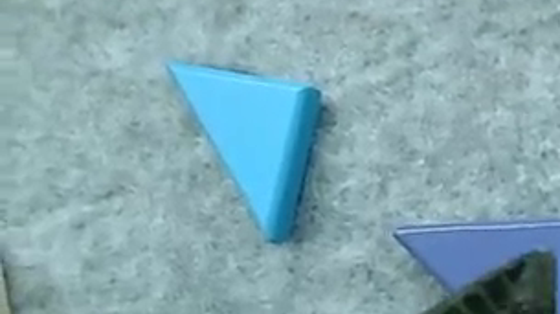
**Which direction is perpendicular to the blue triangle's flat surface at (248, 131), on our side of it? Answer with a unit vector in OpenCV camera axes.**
[-0.49, -0.12, -0.86]

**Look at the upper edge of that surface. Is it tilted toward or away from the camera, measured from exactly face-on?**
Away from the camera.

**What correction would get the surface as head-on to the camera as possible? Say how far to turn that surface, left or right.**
Turn it 32° right.

